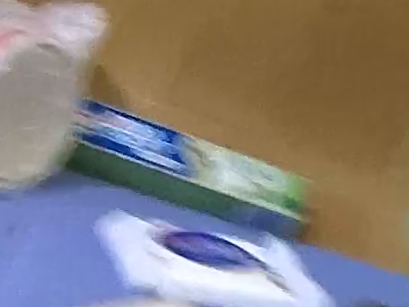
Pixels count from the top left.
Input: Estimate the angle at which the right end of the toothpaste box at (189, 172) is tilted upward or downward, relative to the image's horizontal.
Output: downward by 20°
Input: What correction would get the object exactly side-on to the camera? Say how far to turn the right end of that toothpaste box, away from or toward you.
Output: turn it toward me by 4°
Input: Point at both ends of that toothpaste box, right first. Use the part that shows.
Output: (308, 214) and (73, 129)
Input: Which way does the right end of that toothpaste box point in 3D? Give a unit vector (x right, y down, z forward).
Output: x=0.94, y=0.34, z=0.07
